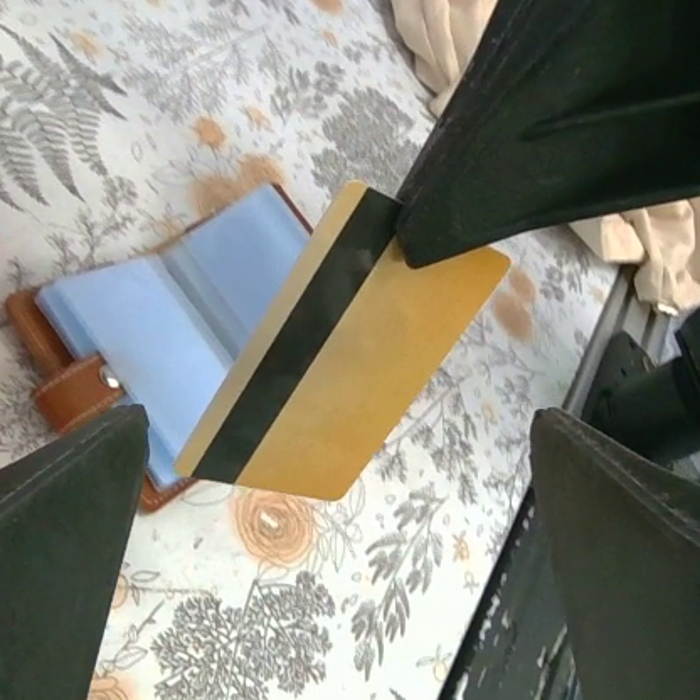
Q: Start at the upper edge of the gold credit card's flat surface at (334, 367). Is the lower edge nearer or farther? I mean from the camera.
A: Farther.
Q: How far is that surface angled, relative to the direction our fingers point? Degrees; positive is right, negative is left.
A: 20
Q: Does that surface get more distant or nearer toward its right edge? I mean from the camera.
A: More distant.
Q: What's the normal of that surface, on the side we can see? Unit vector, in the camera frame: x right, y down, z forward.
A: x=0.33, y=0.53, z=-0.78
